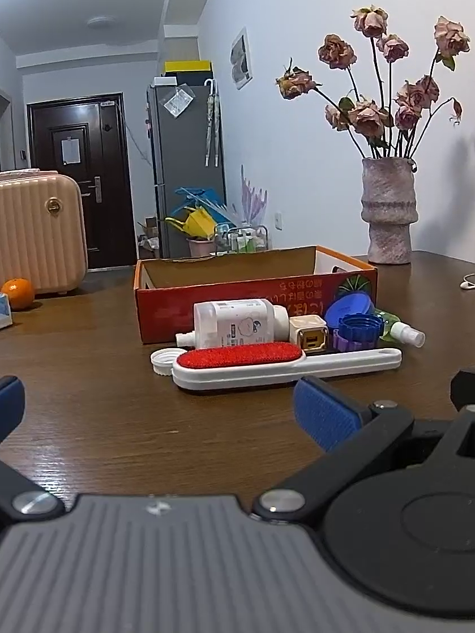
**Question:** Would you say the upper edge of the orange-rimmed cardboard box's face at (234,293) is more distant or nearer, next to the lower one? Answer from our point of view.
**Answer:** nearer

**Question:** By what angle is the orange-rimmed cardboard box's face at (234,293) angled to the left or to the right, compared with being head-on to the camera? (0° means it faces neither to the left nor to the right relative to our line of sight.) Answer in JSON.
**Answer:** {"direction": "right", "degrees": 11}

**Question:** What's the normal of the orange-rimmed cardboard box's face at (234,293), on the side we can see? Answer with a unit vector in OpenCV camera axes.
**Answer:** (0.19, 0.31, -0.93)

